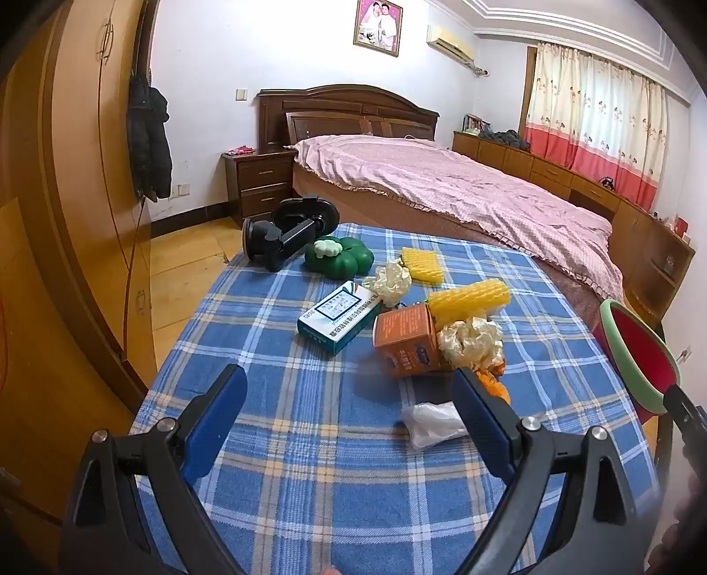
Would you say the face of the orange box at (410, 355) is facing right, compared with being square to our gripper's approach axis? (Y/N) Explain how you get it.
Normal (right, down, forward): [-0.17, 0.47, -0.86]
Fingers: [-0.02, -0.25, 0.97]
Result: N

